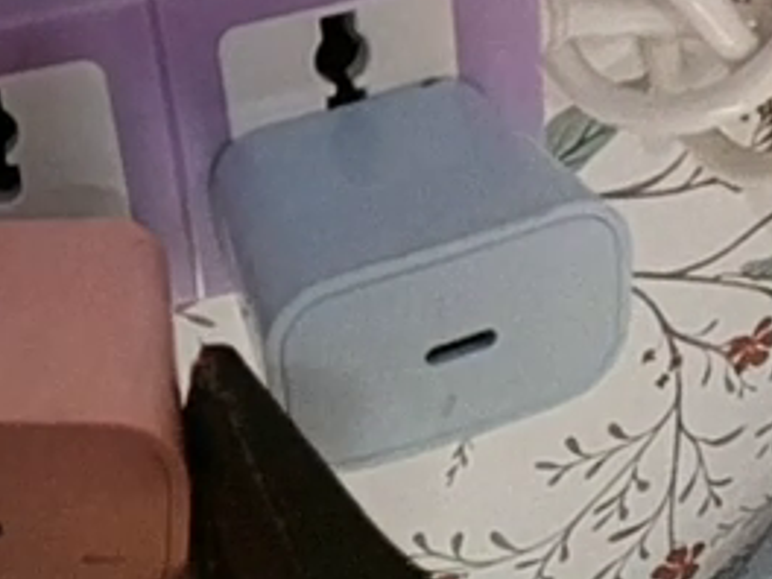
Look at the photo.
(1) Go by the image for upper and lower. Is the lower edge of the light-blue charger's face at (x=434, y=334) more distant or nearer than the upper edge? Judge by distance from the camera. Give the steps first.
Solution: Normal (right, down, forward): (0.31, 0.53, -0.79)
Result: more distant
